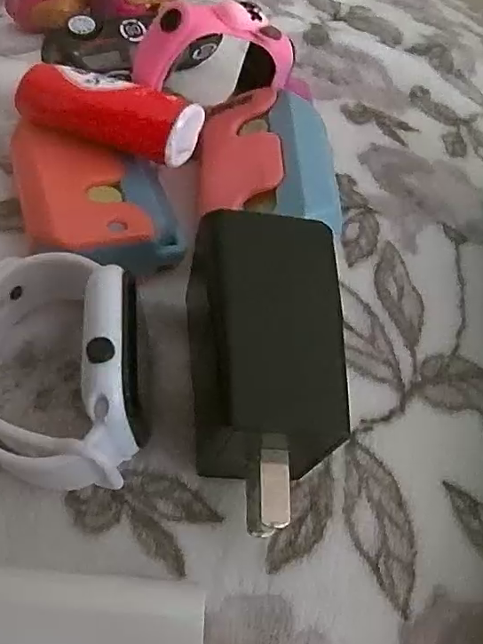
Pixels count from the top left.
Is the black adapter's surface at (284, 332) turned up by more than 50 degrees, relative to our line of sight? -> No.
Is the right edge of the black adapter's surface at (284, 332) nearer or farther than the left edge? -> Farther.
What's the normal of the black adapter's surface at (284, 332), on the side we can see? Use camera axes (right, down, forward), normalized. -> (0.23, -0.46, -0.86)
